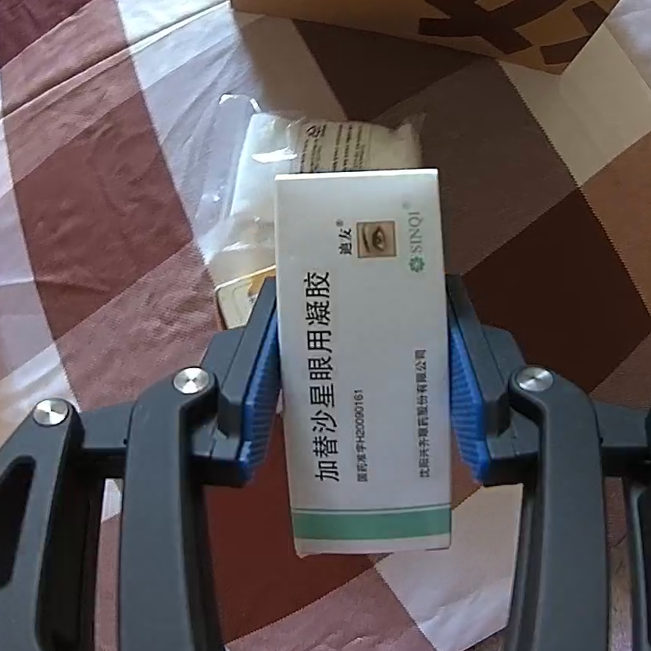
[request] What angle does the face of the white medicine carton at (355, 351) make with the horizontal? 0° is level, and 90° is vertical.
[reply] 8 deg
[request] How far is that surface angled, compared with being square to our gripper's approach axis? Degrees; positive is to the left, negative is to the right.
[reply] 1
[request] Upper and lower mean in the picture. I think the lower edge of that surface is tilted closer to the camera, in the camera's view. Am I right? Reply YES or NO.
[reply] NO
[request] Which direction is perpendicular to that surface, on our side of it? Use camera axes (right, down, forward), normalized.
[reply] (-0.08, 0.10, -0.99)
